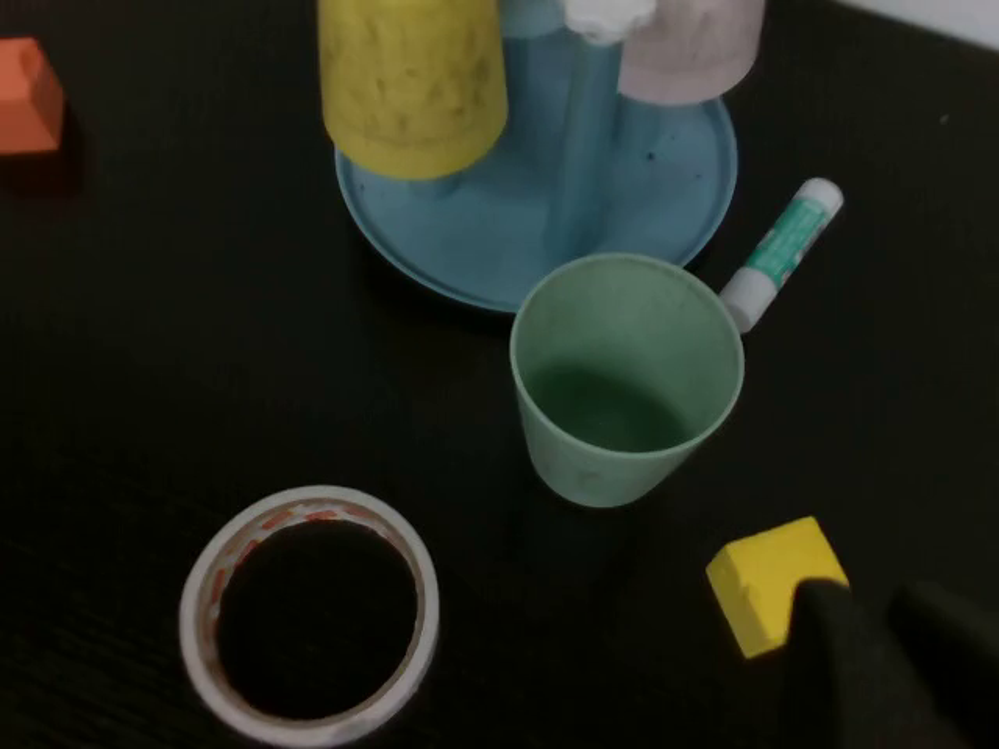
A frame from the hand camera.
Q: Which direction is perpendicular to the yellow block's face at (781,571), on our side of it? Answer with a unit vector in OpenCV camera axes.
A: [0.10, -0.38, -0.92]
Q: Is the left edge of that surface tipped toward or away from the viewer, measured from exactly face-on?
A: toward the viewer
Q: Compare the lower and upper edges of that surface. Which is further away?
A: the upper edge
